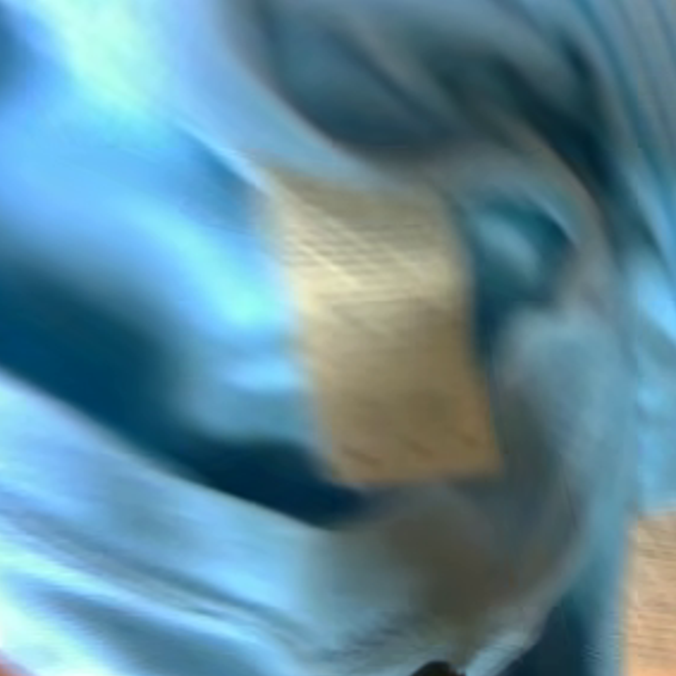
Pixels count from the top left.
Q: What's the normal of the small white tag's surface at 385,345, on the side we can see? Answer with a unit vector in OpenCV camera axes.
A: x=-0.28, y=0.24, z=-0.93
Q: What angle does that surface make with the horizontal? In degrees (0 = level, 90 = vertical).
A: 5°
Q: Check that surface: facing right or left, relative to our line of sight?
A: left
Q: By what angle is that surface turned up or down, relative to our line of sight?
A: 15° down
